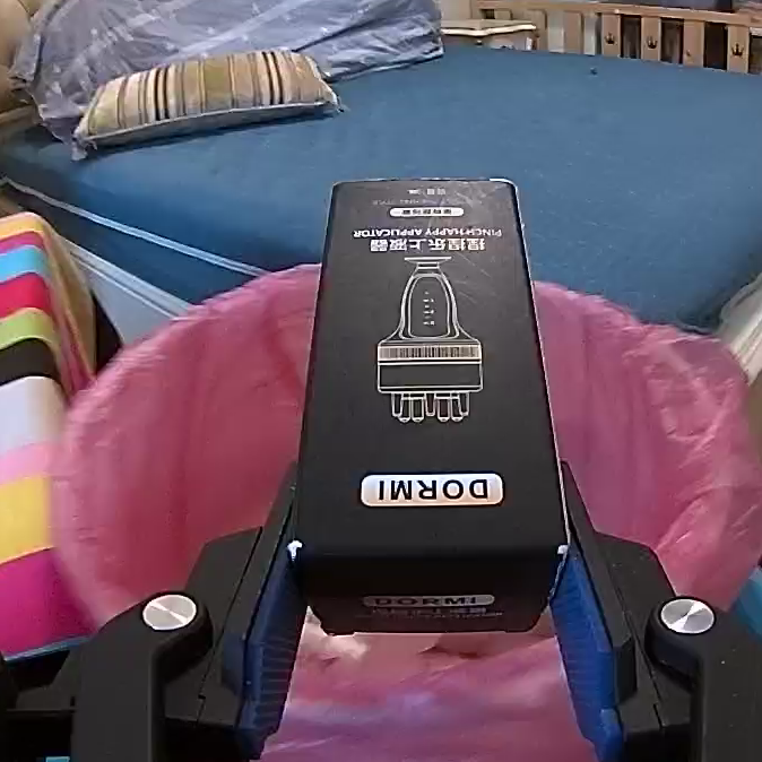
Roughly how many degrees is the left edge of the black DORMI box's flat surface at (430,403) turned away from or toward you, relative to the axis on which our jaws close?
1° away from me
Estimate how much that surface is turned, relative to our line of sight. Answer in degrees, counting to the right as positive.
-1
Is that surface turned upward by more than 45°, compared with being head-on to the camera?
no
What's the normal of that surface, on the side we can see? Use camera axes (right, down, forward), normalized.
(-0.07, -0.60, -0.80)
